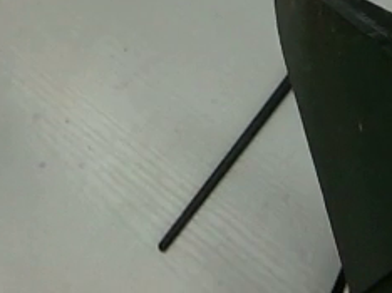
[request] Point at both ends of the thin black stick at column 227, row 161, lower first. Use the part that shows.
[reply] column 160, row 250 and column 292, row 76
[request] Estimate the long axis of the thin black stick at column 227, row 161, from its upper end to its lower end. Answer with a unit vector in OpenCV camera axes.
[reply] x=-0.63, y=0.75, z=-0.18
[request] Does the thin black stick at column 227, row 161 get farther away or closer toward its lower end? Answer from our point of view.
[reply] closer
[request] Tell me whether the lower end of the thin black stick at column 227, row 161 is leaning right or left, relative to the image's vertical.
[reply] left
